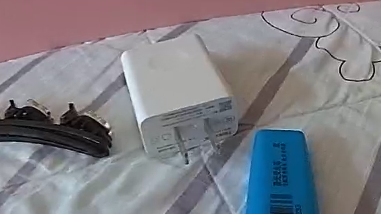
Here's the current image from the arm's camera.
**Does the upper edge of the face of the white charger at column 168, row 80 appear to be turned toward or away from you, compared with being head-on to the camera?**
away

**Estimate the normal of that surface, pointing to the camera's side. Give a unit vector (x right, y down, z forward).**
[-0.10, -0.73, -0.68]

